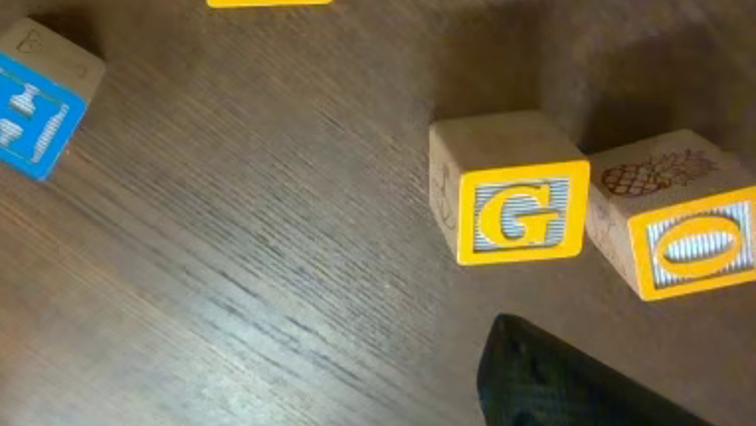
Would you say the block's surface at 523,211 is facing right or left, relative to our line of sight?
Right
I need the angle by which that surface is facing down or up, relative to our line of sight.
35° down
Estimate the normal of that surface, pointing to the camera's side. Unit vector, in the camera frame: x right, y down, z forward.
[0.17, 0.55, -0.82]
